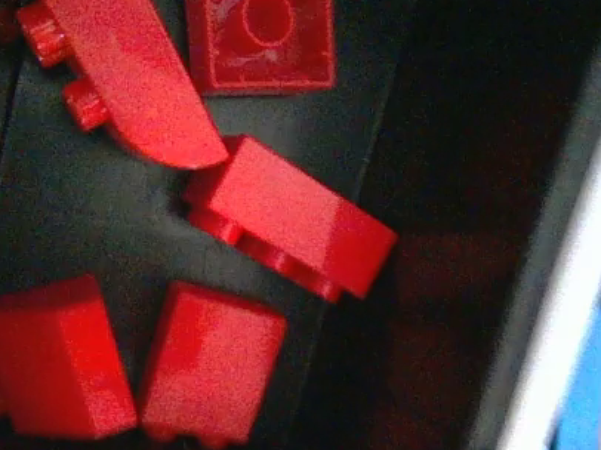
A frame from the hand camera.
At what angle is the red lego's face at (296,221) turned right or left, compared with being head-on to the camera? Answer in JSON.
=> {"direction": "right", "degrees": 23}
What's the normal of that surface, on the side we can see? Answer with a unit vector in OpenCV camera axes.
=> [0.39, 0.09, -0.91]
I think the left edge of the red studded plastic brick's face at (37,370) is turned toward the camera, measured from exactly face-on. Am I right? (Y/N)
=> N
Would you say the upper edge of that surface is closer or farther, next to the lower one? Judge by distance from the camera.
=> closer
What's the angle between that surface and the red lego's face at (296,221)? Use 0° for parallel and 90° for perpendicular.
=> 39 deg
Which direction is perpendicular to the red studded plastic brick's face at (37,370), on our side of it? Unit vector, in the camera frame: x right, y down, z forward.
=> [-0.26, 0.19, -0.95]
